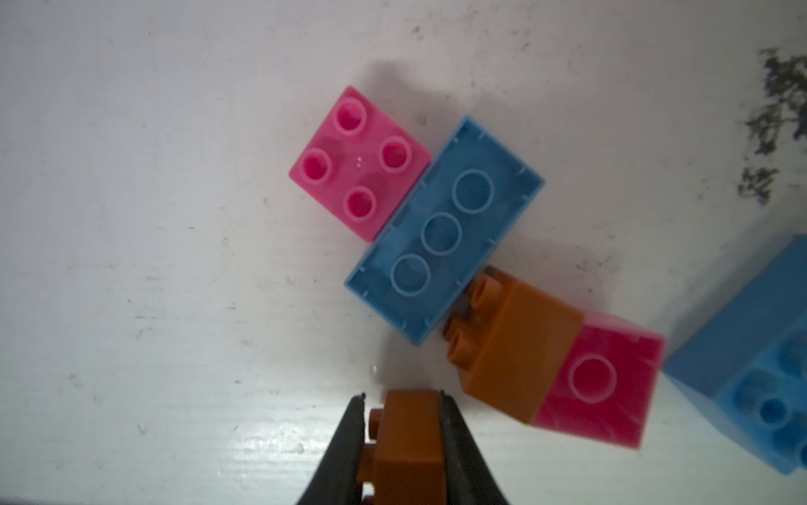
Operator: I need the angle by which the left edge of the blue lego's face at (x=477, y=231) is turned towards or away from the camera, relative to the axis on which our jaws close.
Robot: 3° away.
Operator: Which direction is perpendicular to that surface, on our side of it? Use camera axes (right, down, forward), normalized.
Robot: x=-0.04, y=0.06, z=-1.00
